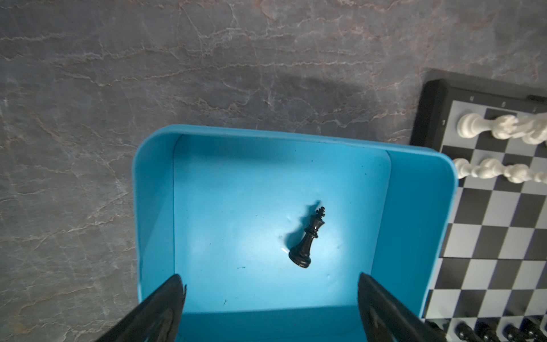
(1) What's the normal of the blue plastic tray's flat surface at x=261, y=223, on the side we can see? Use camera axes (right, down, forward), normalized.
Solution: x=0.14, y=0.18, z=-0.97
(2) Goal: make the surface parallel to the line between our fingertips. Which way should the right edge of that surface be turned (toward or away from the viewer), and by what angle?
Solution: turn it toward the viewer by 7°
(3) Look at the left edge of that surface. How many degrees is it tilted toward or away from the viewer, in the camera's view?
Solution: toward by 5°
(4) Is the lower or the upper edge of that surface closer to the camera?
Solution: upper
